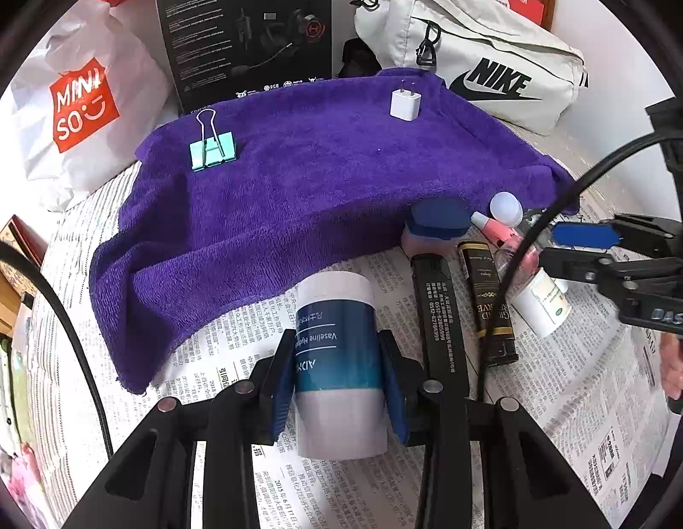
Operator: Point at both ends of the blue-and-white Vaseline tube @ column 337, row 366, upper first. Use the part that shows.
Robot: column 334, row 271 and column 340, row 459
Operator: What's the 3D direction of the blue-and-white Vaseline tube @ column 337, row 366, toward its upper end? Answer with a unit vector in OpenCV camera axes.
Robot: (-0.04, -0.87, 0.49)
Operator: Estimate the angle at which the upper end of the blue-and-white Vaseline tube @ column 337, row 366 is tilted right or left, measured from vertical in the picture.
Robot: left by 2 degrees
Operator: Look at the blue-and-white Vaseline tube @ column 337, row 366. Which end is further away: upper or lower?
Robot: the upper end
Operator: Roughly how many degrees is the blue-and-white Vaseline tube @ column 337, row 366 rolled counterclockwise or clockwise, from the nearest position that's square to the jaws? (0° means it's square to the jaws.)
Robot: counterclockwise by 2 degrees
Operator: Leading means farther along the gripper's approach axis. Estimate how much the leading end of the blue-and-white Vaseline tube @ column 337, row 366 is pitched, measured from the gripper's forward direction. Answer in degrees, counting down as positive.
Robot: -47
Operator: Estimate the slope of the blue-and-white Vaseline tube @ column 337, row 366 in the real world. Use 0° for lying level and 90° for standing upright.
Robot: 3 degrees
